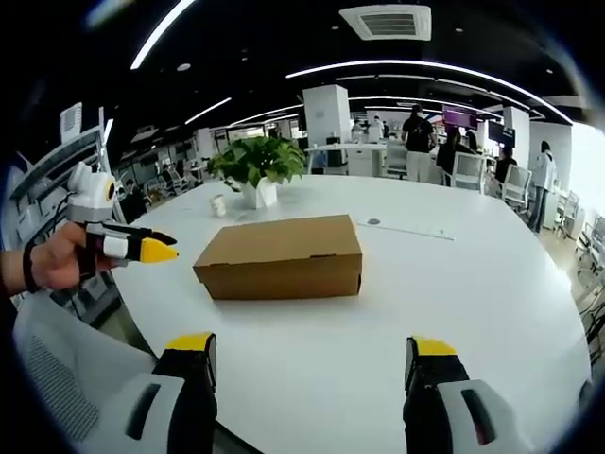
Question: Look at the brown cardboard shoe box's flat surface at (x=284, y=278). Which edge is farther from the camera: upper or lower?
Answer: the lower edge

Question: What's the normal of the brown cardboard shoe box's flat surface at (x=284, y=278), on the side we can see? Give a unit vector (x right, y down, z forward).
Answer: (-0.05, 0.45, -0.89)

